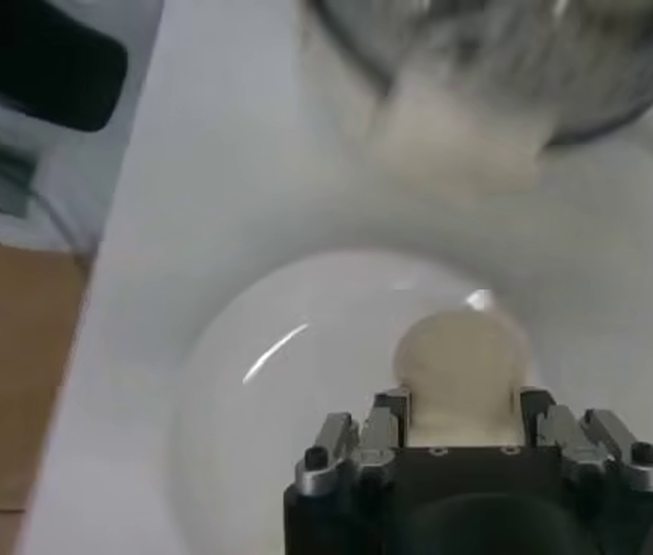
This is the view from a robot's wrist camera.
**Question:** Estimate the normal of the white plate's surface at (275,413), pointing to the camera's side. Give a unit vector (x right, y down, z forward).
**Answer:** x=0.01, y=-0.01, z=-1.00

